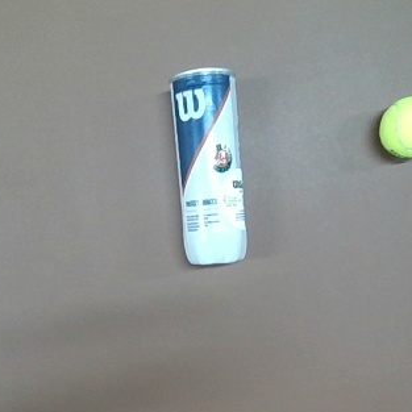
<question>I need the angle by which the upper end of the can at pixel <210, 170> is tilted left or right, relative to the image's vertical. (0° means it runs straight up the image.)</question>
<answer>Left by 3 degrees.</answer>
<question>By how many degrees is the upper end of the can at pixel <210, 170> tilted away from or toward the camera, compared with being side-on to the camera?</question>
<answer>Away by 5 degrees.</answer>
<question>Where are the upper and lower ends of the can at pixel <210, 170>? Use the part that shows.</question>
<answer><205, 69> and <214, 263></answer>
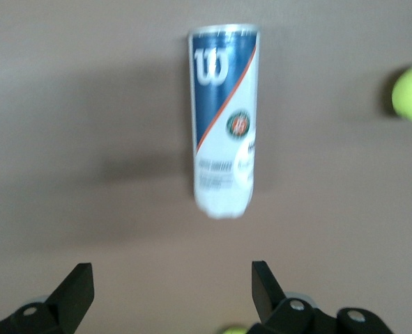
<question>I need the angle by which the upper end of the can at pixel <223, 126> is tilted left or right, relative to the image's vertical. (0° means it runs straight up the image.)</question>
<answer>Left by 1 degree.</answer>
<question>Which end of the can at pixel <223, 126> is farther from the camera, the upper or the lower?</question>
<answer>Lower.</answer>
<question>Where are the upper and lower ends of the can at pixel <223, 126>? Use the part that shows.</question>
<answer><222, 24> and <224, 218></answer>
